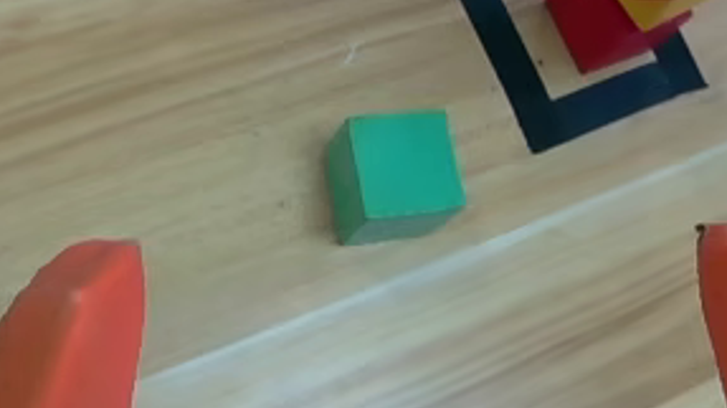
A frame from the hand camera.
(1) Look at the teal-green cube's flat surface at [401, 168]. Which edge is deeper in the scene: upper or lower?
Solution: upper
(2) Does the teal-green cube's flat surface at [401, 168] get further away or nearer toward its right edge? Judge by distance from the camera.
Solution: further away
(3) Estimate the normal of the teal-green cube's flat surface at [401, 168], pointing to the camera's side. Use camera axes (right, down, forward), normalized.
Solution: (0.26, -0.29, -0.92)
